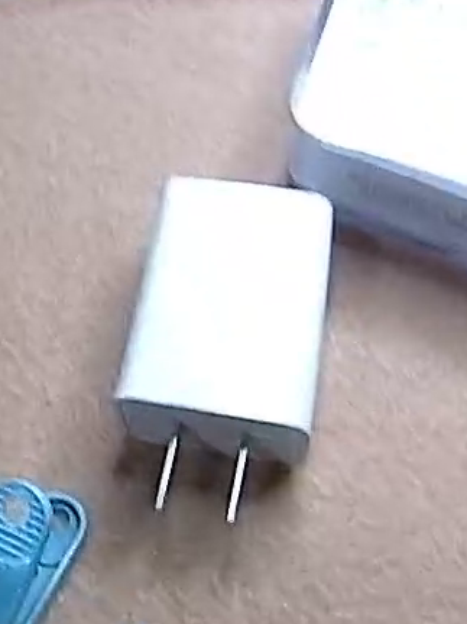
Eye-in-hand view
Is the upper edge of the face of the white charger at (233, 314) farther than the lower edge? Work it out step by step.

Normal (right, down, forward): [-0.02, -0.46, -0.89]
Result: yes

